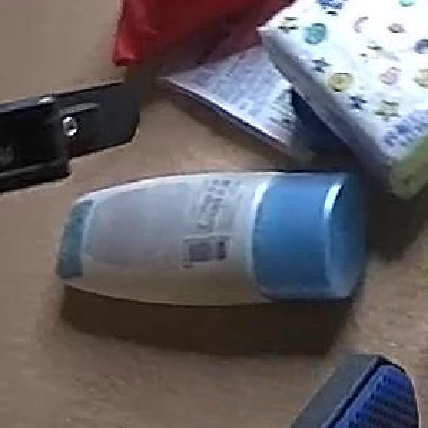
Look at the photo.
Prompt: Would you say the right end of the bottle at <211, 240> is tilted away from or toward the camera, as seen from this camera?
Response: Toward the camera.

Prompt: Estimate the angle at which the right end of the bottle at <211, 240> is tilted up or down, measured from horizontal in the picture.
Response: 1 deg up.

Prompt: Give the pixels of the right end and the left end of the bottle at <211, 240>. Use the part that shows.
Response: <369, 236> and <55, 242>

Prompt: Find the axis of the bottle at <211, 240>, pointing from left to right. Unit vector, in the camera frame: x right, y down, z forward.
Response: x=0.77, y=-0.04, z=-0.64

